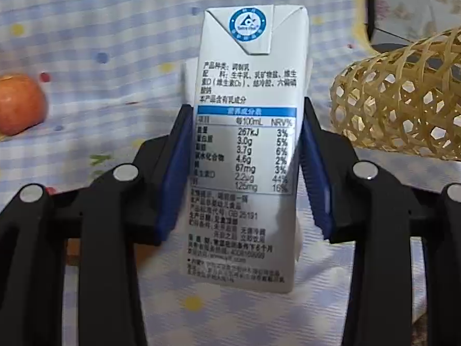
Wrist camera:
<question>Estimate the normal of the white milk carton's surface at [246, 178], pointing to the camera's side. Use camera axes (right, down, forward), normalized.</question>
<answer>[-0.28, 0.11, -0.95]</answer>
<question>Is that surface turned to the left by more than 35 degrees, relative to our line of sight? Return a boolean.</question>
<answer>False</answer>
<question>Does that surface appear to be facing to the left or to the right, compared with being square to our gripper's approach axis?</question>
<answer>Left</answer>
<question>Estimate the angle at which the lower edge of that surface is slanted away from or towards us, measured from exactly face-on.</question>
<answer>Away by 8 degrees</answer>
